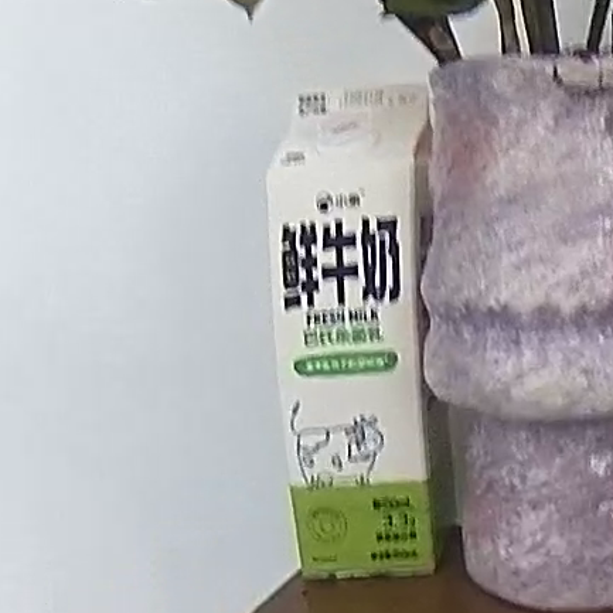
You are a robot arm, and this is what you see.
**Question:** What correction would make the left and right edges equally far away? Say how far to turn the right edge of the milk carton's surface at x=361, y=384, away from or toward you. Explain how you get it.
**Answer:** Normal (right, down, forward): x=-0.31, y=0.17, z=-0.94
Result: Turn it away from me by 15 degrees

